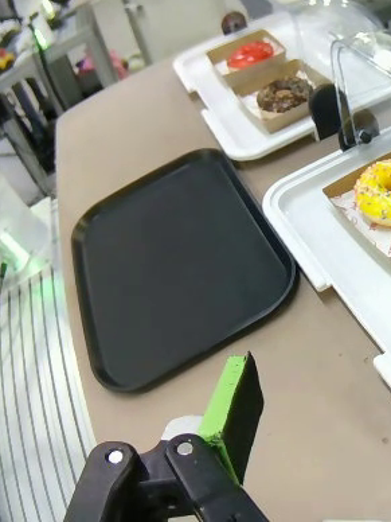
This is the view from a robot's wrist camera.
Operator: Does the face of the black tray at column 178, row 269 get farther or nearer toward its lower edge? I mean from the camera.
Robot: nearer
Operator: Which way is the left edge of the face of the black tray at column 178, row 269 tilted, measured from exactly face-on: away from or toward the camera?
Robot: away
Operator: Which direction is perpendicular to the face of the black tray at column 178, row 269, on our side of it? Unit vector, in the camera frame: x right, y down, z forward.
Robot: x=-0.42, y=-0.61, z=-0.67
